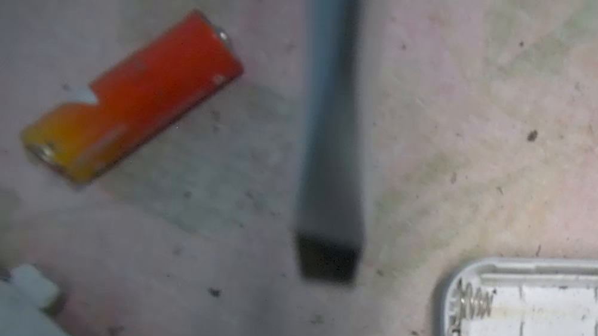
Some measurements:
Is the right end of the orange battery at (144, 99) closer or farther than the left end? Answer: Closer
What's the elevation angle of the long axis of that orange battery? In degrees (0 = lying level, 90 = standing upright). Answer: 0 degrees
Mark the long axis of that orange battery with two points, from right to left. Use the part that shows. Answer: (222, 31) and (59, 172)
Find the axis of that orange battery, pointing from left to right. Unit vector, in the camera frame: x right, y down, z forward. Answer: x=0.74, y=-0.67, z=-0.08
